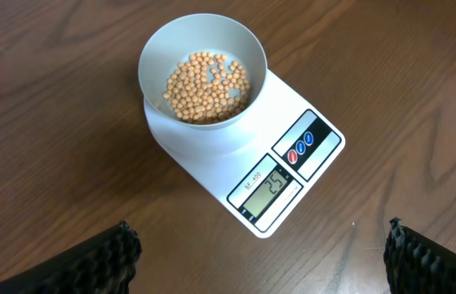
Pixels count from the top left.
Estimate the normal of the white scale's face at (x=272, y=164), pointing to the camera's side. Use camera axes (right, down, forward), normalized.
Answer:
x=0.02, y=-0.20, z=-0.98
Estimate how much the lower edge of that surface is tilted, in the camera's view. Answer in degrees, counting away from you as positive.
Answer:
-8
